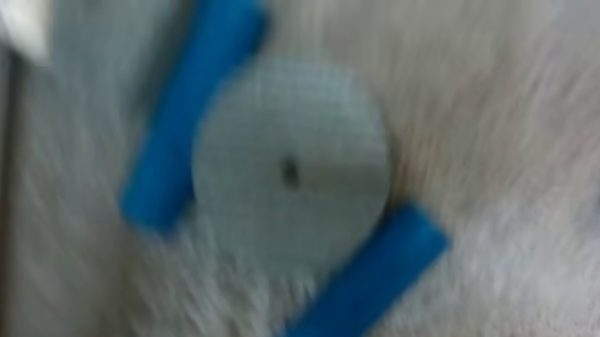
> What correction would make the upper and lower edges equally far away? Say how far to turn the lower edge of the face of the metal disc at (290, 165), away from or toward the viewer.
turn it 6° toward the viewer
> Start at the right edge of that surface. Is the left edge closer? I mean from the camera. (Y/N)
N
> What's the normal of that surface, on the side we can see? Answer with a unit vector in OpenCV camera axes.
x=-0.21, y=0.10, z=-0.97
